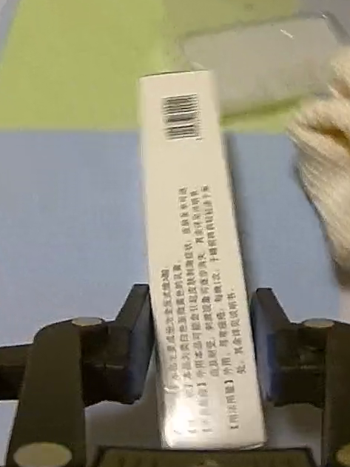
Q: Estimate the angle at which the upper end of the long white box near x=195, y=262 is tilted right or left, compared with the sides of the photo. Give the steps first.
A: Ends: upper x=174, y=72; lower x=218, y=451
Result: left by 7 deg
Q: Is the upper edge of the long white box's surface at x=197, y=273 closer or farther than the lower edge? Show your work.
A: Normal (right, down, forward): x=-0.11, y=-0.47, z=-0.88
Result: farther
